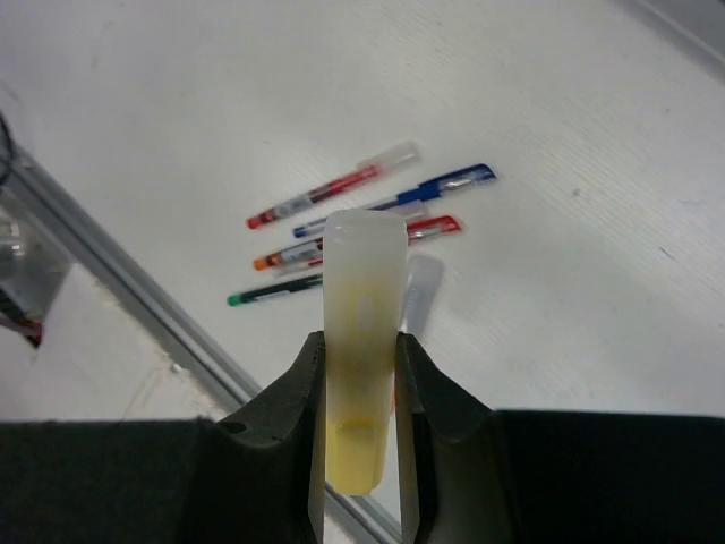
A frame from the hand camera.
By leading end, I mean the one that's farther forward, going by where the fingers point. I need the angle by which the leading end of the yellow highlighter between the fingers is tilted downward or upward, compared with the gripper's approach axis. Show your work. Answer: Ends: upper x=362, y=209; lower x=356, y=494
Axis, lower to upper (right, down, forward): x=0.02, y=-0.94, z=-0.34
Fingers: x=0.00, y=-0.74, z=0.67
Result: Up by 62°.
